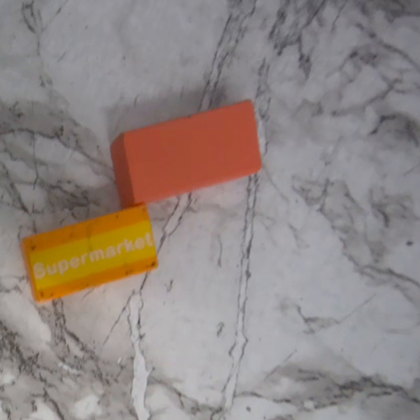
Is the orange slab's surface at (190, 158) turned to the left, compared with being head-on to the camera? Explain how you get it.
Normal (right, down, forward): x=0.56, y=-0.11, z=-0.82
Result: Nope.
